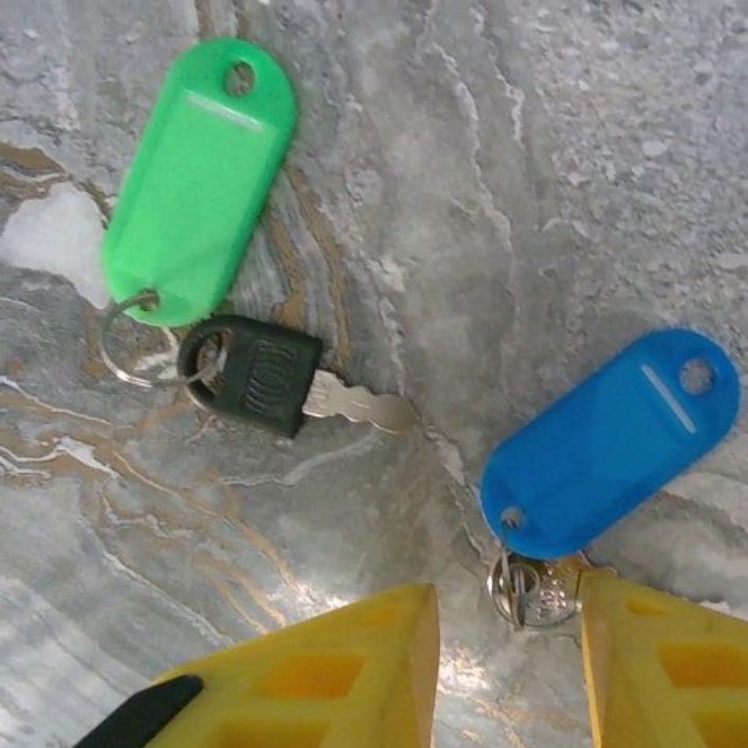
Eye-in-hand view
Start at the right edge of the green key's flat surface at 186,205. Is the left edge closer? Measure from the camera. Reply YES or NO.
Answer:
NO
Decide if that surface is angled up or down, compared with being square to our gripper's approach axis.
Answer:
up
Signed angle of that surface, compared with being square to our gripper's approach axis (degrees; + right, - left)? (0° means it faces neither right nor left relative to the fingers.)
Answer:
-4
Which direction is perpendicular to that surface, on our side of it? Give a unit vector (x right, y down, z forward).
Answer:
(-0.27, 0.07, -0.96)
